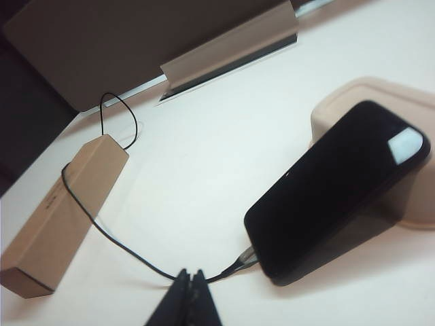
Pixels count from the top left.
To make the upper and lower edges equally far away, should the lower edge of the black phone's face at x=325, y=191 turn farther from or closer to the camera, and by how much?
Turn it farther from the camera by 25°.

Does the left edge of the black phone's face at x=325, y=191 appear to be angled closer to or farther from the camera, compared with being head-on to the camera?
Farther.

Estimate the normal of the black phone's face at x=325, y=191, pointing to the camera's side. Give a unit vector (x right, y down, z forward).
[-0.70, -0.43, -0.56]

